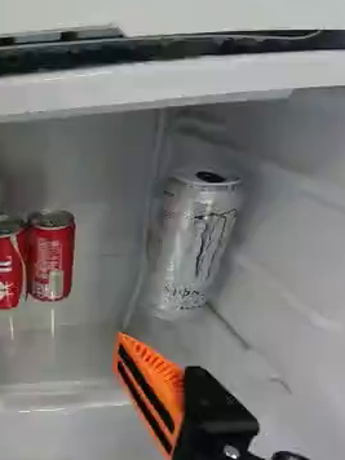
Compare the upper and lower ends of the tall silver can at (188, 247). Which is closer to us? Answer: upper
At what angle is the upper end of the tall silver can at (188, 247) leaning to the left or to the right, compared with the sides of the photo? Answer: 18° right
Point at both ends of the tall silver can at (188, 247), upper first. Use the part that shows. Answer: (214, 168) and (165, 318)
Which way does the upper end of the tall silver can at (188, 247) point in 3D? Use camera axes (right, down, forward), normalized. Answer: x=0.21, y=-0.91, z=-0.36
